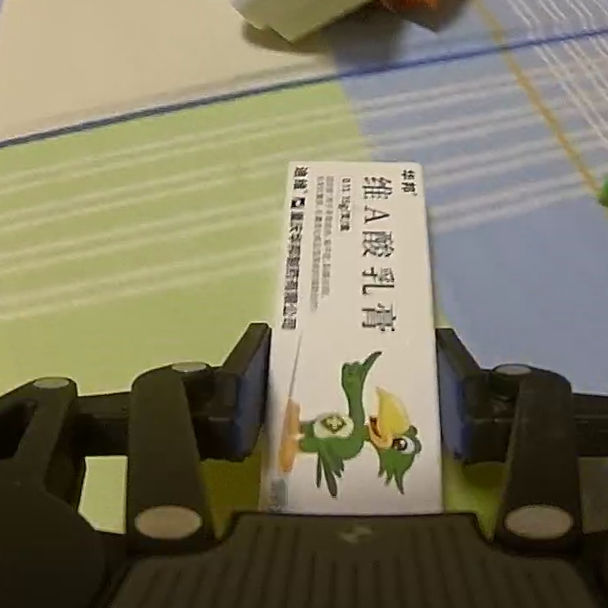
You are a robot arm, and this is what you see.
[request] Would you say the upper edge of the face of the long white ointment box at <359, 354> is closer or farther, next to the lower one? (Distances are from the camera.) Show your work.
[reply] Normal (right, down, forward): (-0.05, -0.49, -0.87)
Result: farther
